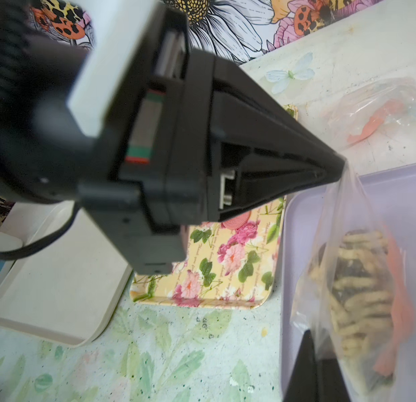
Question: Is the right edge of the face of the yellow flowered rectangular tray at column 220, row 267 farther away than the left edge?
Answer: Nope

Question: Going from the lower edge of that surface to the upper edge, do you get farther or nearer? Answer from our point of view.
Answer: Farther

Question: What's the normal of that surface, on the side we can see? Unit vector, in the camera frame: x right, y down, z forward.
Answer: [-0.61, -0.48, -0.63]

